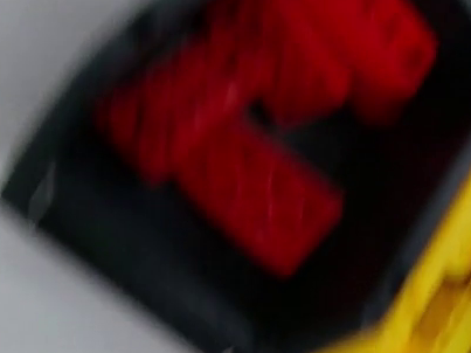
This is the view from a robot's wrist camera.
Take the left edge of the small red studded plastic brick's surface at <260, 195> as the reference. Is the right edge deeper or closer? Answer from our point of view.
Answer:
deeper
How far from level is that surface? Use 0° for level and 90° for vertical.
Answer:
20°
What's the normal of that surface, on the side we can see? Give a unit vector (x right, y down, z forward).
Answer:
(0.11, -0.07, -0.99)
